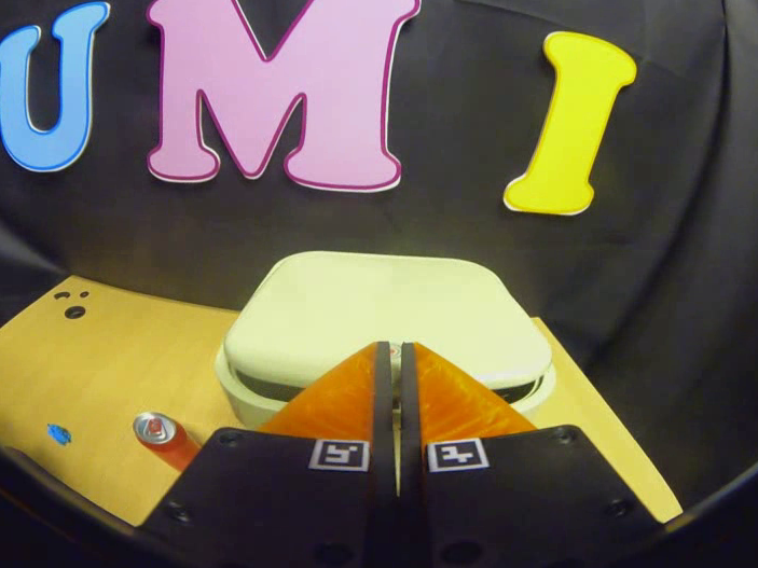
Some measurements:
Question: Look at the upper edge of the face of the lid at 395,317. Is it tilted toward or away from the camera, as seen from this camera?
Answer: Away from the camera.

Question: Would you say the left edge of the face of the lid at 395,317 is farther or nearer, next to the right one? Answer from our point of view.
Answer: Nearer.

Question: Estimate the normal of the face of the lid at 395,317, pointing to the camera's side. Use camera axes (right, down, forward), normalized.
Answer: x=0.10, y=-0.90, z=-0.43

